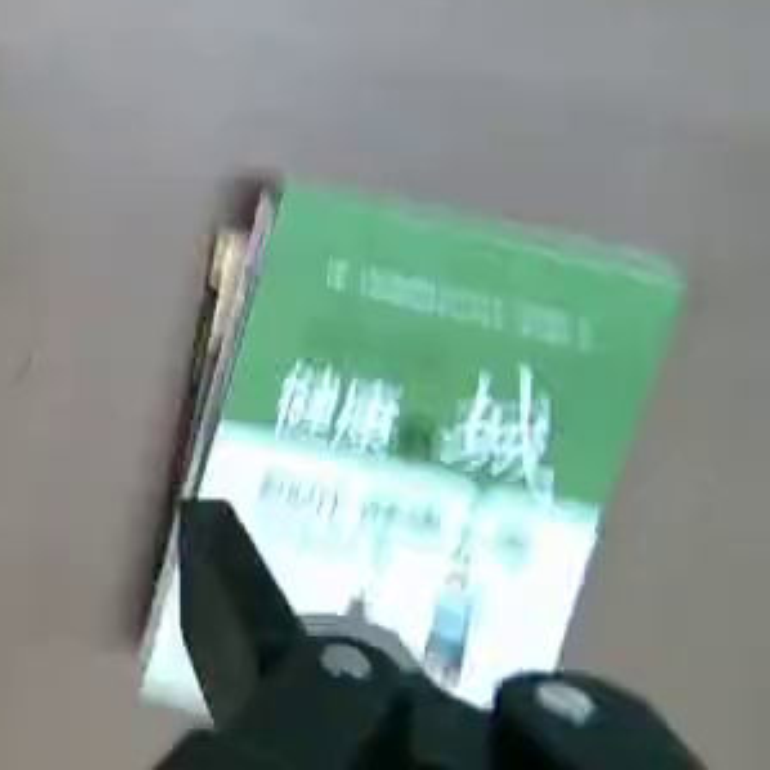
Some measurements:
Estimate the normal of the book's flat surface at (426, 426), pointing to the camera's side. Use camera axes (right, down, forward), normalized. (0.30, 0.32, -0.90)
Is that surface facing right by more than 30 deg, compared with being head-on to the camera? No.
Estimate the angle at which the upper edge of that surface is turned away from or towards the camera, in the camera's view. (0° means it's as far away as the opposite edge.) 22 deg towards the camera.
